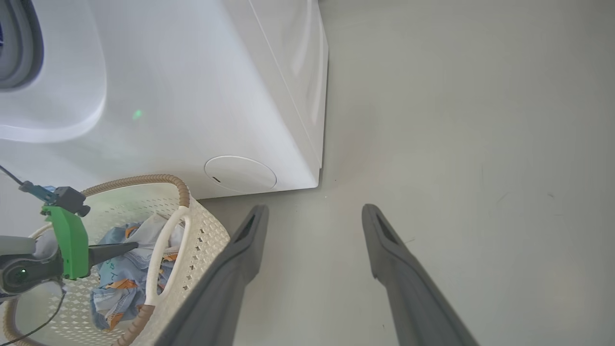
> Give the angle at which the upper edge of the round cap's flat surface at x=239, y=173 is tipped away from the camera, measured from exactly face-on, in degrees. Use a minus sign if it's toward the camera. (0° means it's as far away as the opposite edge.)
-61
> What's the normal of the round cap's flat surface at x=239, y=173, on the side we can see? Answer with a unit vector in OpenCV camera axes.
(-0.06, 0.86, -0.51)
